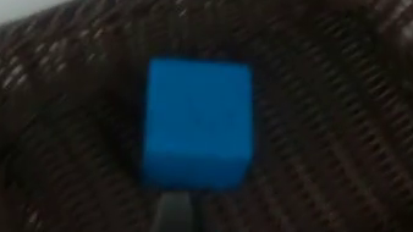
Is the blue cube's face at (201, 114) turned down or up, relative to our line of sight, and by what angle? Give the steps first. Normal (right, down, forward): x=0.15, y=-0.34, z=-0.93
Result: 20° up.
